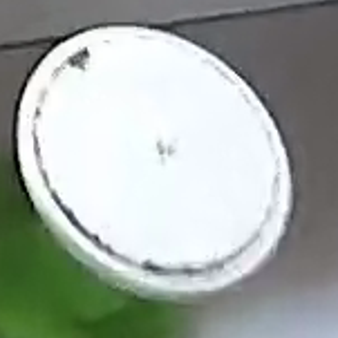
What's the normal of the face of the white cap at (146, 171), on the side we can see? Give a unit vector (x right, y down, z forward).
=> x=0.41, y=-0.47, z=-0.78
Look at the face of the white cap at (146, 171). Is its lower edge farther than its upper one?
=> nope
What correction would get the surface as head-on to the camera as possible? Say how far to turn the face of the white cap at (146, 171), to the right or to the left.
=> turn it to the left by 26°
